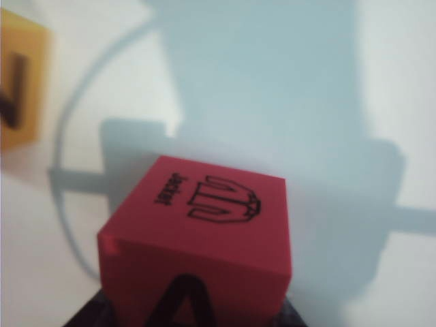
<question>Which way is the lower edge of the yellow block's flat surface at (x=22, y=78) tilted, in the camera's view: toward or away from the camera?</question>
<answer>Away.</answer>
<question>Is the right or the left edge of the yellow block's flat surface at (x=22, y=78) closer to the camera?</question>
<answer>Left.</answer>
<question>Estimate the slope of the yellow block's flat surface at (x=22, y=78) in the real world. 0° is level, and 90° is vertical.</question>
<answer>77 degrees.</answer>
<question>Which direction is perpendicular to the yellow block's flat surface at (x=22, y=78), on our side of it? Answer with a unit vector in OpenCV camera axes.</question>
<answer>(0.86, 0.43, -0.27)</answer>
